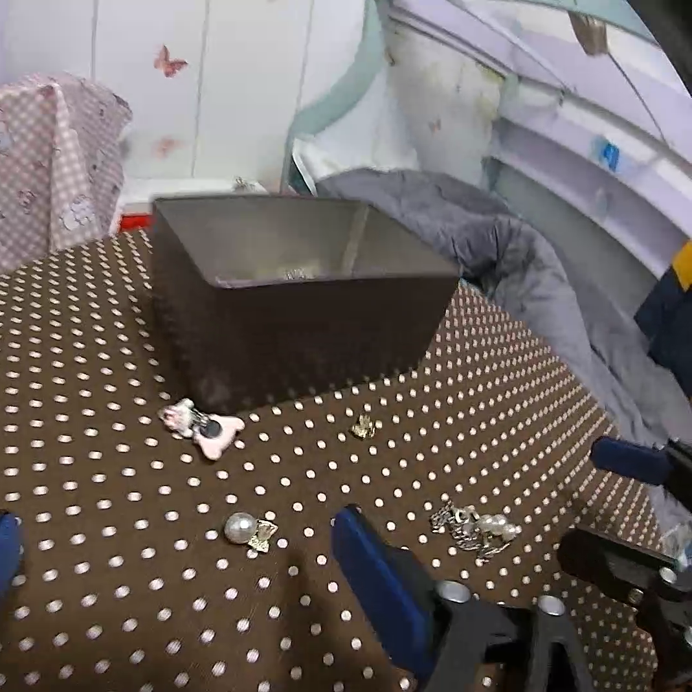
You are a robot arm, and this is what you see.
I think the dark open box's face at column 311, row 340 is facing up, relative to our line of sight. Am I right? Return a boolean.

false

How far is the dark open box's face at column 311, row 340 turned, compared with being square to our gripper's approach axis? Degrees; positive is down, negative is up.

32

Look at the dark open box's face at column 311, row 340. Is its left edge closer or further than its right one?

closer

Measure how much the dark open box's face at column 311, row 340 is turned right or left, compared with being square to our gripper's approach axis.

right by 19 degrees

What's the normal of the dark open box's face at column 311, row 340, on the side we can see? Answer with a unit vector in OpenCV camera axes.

x=0.54, y=0.63, z=-0.56

